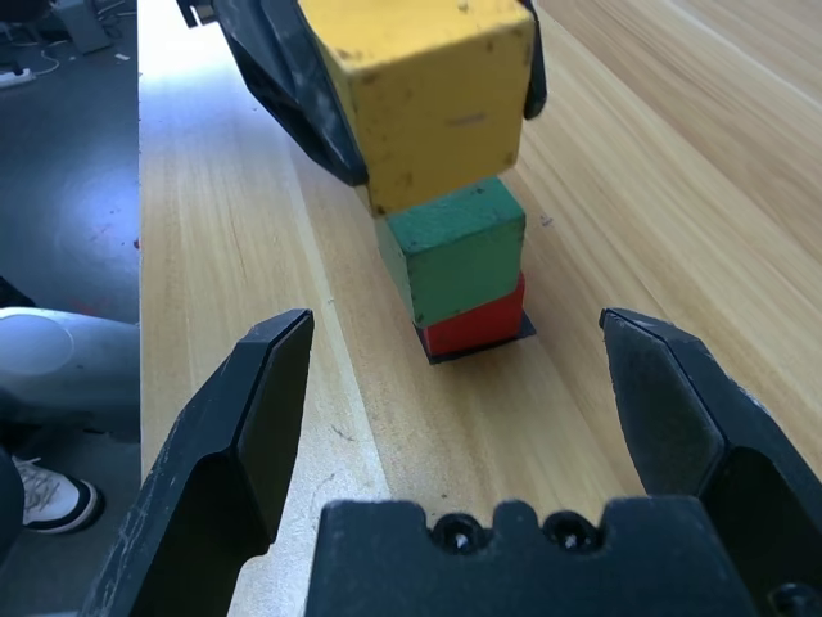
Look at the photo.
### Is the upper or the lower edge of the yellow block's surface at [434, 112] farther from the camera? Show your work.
Normal (right, down, forward): [0.34, 0.71, -0.62]
Result: the lower edge

